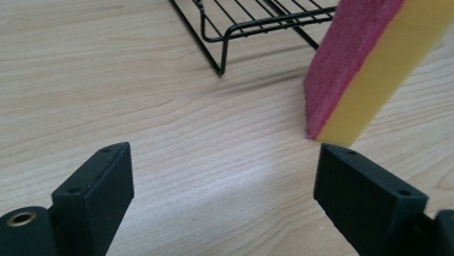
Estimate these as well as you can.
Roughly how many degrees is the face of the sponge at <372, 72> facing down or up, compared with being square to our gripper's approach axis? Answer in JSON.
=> {"direction": "down", "degrees": 36}
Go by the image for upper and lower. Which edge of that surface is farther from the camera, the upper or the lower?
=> lower
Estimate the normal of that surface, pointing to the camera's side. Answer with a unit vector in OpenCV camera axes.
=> x=-0.19, y=0.74, z=-0.64
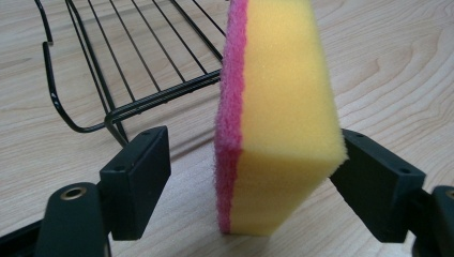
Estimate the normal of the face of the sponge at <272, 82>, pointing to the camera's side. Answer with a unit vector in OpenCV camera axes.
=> x=0.06, y=-0.52, z=-0.85
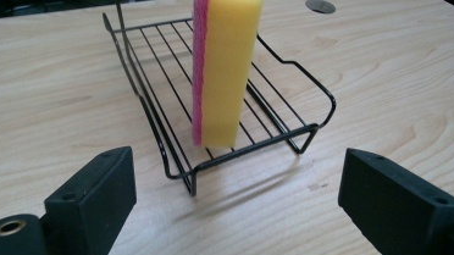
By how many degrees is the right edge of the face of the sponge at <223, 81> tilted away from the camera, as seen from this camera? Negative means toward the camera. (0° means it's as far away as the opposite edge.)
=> 3
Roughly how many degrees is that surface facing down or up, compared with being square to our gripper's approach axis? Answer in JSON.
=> {"direction": "down", "degrees": 34}
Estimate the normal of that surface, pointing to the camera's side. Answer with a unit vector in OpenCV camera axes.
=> x=0.05, y=0.74, z=-0.67
